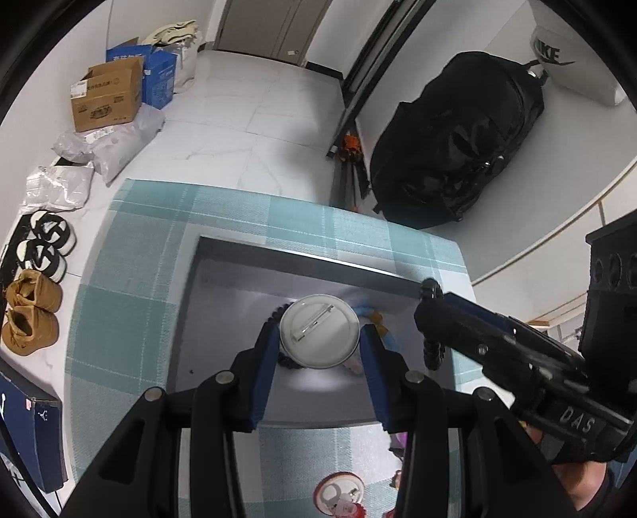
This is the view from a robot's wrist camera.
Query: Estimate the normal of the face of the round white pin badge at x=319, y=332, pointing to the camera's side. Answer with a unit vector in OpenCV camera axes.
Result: (-0.01, -0.50, -0.86)
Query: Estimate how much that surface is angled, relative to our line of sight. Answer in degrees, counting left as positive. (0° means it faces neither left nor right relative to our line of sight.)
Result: 0
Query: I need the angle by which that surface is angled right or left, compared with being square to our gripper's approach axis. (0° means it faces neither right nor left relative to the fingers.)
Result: 2 deg left
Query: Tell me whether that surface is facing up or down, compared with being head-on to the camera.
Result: up
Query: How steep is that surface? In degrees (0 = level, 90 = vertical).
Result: 23 deg
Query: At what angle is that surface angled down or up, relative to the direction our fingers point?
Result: 43 deg up
